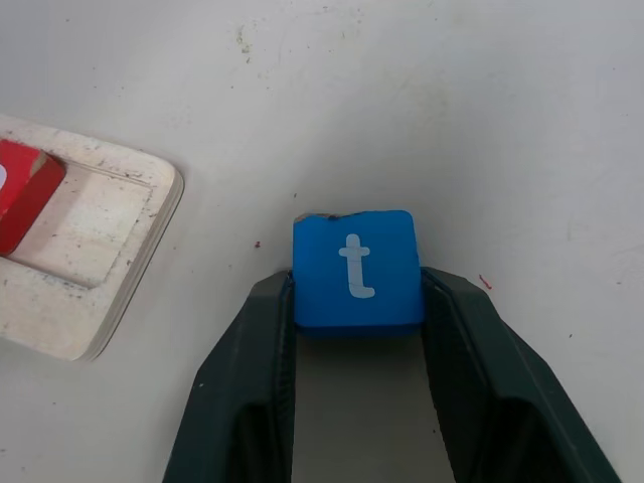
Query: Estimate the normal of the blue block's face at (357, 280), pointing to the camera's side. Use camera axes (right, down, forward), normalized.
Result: x=-0.03, y=-0.52, z=-0.86
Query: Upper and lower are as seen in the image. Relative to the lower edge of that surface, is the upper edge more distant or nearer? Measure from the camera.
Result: more distant
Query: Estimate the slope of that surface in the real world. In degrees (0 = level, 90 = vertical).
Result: 9 deg
